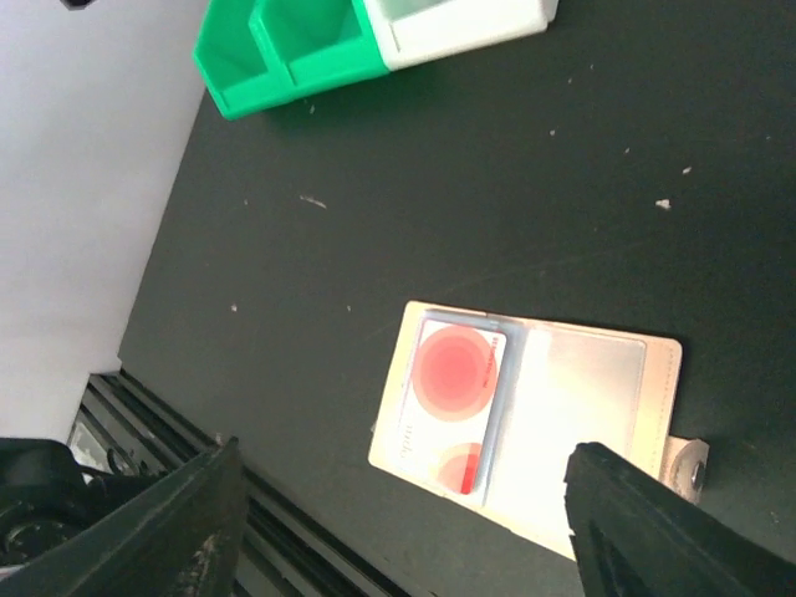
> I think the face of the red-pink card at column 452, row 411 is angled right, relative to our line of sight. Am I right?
no
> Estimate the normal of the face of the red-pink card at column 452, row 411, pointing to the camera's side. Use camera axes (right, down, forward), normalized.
(-0.64, -0.23, -0.73)
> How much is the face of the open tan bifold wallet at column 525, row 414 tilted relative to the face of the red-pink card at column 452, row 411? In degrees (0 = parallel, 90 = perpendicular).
3 deg
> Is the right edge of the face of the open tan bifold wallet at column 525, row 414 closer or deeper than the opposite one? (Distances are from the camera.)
closer
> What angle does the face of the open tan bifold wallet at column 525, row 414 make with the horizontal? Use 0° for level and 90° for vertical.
3 deg
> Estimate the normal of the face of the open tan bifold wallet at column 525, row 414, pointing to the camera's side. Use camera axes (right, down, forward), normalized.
(-0.60, -0.24, -0.77)
